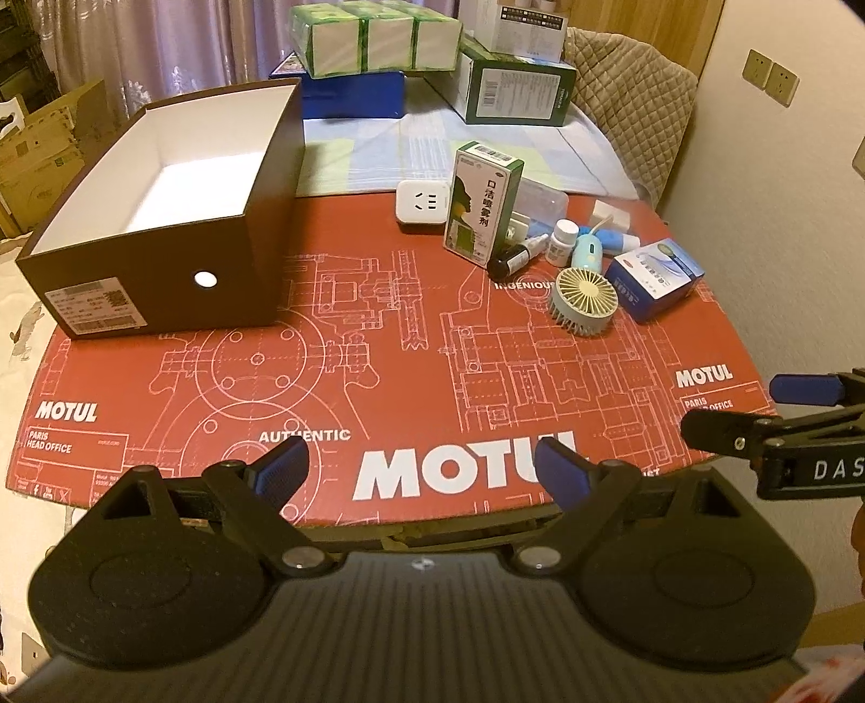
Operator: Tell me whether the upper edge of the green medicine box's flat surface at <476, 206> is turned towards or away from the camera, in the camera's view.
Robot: towards
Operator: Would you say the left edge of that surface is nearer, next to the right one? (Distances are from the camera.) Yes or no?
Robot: no
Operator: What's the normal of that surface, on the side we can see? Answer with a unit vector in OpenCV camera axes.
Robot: x=-0.57, y=0.61, z=-0.55
